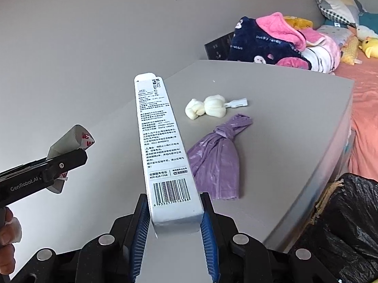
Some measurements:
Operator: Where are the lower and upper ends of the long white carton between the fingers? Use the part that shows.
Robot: 178,235 and 150,72
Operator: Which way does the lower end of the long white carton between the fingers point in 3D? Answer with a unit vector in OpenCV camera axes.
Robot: x=0.21, y=0.69, z=-0.69
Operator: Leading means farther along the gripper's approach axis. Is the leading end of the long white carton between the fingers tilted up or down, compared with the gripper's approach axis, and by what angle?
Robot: 32° up.
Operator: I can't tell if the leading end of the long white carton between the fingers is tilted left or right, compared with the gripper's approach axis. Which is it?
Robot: Left.
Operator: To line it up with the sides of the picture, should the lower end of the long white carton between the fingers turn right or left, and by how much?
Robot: Turn it 10° left.
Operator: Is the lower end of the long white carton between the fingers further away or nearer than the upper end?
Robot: Nearer.
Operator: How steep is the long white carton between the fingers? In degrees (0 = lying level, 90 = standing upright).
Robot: 10°.
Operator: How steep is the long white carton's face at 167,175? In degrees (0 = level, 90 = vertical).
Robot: 18°.
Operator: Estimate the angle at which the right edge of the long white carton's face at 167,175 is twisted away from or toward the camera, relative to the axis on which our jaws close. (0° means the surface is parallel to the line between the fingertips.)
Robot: 6° toward.
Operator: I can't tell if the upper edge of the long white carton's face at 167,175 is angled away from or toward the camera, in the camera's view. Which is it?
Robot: Away.
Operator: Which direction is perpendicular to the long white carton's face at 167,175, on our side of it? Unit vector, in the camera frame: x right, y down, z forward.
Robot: x=-0.05, y=-0.68, z=-0.73
